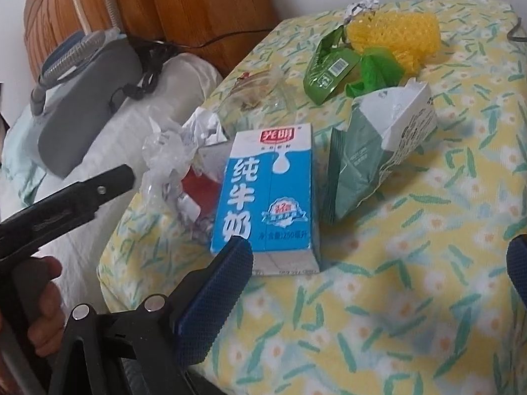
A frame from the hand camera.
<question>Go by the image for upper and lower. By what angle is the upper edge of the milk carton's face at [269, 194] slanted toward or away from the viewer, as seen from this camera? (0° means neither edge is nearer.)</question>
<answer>37 degrees away from the viewer</answer>
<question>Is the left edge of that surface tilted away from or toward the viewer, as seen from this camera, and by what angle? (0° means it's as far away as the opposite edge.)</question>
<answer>19 degrees away from the viewer</answer>
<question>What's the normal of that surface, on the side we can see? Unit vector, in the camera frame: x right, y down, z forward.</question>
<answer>x=-0.28, y=-0.57, z=-0.77</answer>
